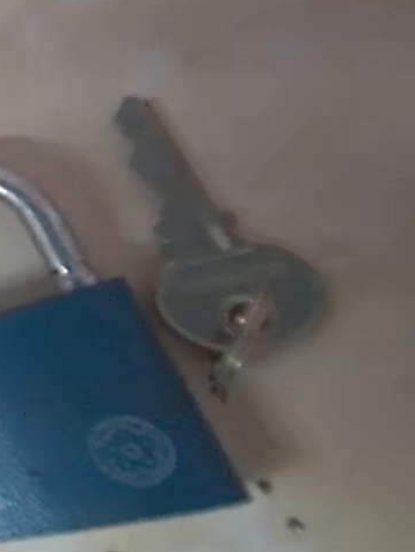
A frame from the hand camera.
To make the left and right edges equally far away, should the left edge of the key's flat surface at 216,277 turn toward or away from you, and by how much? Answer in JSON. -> {"turn": "away", "degrees": 3}
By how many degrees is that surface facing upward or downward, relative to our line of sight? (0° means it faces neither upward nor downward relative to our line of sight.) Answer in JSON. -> {"direction": "up", "degrees": 8}
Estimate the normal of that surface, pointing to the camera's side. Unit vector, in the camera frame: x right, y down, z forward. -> (0.05, -0.15, -0.99)
